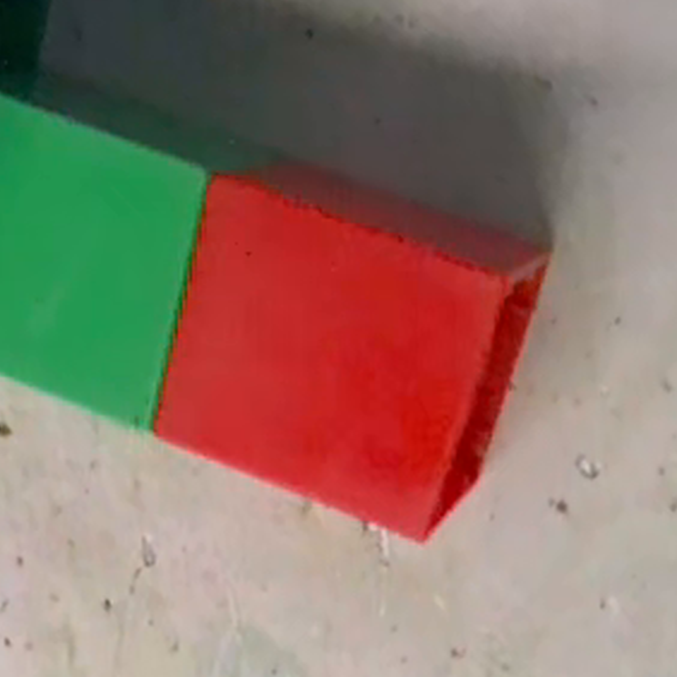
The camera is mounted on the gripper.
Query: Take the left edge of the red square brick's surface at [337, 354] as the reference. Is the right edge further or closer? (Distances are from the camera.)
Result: closer
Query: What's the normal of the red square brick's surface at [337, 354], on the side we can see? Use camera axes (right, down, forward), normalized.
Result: (-0.25, 0.10, -0.96)
